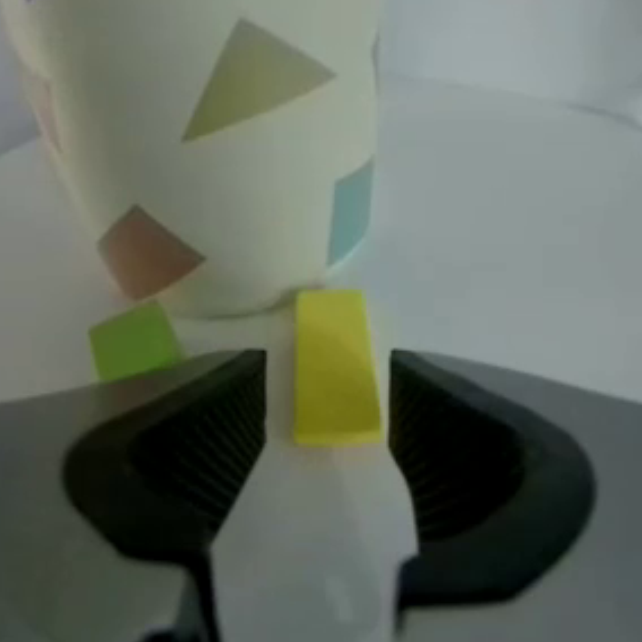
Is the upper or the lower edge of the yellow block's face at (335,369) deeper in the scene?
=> Upper
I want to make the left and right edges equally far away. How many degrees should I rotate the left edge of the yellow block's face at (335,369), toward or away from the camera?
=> Turn it 2° toward the camera
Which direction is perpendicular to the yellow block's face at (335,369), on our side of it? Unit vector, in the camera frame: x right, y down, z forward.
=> (-0.07, -0.54, -0.84)
